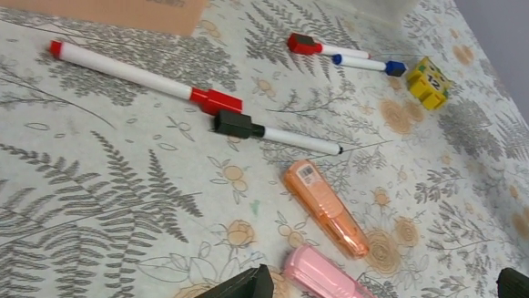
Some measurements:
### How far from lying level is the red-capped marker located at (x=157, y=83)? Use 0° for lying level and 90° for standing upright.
1 degree

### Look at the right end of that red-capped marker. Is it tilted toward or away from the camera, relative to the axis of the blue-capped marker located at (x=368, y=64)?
Toward the camera

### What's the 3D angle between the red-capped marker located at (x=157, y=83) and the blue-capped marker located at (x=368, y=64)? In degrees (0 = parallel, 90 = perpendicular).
21 degrees

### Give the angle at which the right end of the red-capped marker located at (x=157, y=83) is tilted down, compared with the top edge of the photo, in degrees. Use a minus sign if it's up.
19

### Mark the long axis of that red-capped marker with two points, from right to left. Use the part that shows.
(x=241, y=111) and (x=50, y=45)

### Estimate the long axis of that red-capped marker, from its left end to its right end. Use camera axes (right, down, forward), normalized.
[0.91, 0.25, 0.33]

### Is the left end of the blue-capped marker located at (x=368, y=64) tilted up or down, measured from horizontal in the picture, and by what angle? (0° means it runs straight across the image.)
Up by 9 degrees

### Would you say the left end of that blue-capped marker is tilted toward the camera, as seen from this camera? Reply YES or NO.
YES

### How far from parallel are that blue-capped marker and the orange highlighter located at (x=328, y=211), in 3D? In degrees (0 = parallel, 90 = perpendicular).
67 degrees

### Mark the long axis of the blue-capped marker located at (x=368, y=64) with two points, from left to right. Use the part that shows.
(x=331, y=59) and (x=405, y=70)

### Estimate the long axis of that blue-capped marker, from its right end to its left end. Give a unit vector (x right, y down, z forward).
[-0.86, 0.07, -0.50]

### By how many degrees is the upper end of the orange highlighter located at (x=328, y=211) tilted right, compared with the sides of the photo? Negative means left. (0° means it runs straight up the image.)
-39

